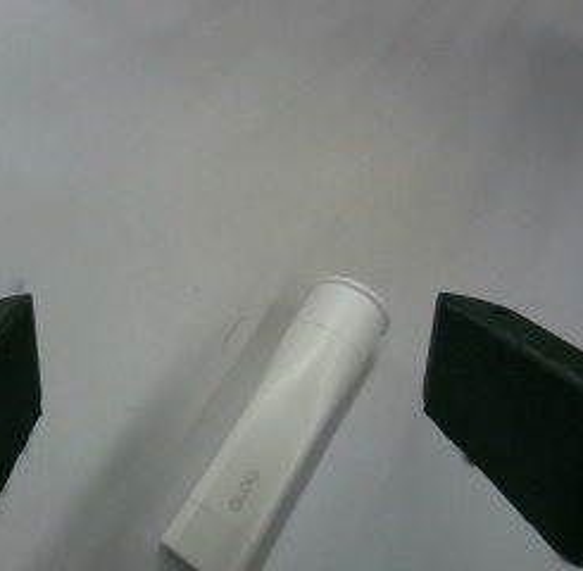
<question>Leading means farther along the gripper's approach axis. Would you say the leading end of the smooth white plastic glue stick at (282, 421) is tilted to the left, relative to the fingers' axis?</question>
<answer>Nope</answer>
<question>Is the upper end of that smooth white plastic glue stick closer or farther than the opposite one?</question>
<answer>Farther</answer>
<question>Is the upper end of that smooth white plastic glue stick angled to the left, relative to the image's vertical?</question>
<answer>Nope</answer>
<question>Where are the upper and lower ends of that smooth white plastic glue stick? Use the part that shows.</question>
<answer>(362, 285) and (194, 568)</answer>
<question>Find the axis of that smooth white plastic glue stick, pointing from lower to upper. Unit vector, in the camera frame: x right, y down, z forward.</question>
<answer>x=0.46, y=-0.70, z=0.55</answer>
